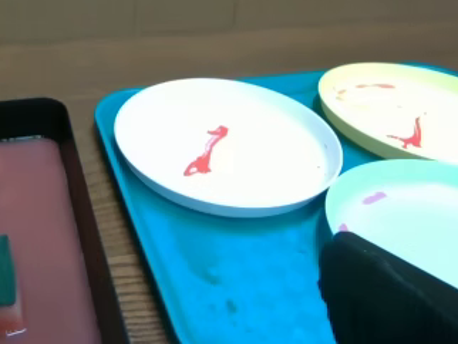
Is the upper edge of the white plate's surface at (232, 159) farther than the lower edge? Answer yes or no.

yes

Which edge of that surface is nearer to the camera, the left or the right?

left

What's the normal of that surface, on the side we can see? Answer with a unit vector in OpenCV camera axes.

(0.17, -0.75, -0.64)

